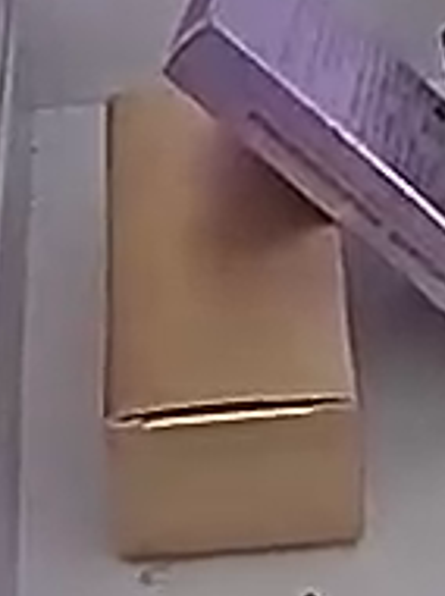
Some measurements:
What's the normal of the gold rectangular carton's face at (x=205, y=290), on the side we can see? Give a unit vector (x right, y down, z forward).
[-0.05, -0.76, -0.65]
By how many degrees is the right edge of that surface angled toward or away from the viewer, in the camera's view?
Toward the viewer by 5°
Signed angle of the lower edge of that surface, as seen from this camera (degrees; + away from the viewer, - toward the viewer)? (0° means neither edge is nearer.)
-50
